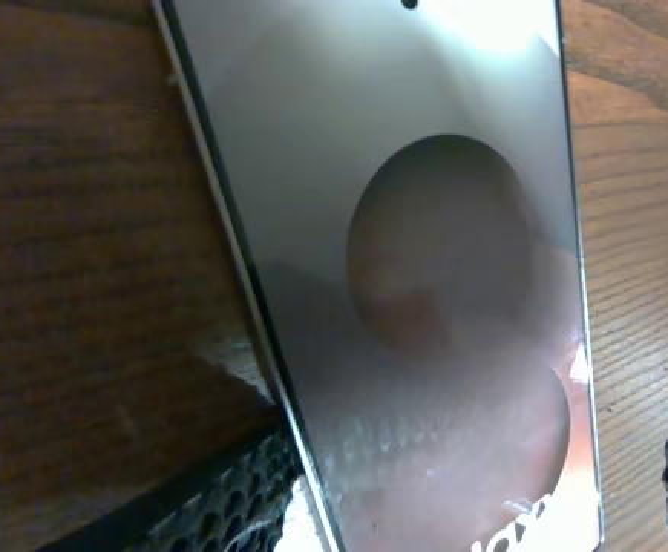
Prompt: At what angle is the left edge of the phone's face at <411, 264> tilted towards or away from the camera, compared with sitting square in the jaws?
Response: 37 deg towards

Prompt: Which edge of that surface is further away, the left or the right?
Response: right

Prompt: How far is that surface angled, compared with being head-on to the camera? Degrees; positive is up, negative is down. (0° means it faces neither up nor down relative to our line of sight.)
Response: -9

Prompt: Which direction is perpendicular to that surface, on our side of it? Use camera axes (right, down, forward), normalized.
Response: (0.36, 0.15, -0.92)

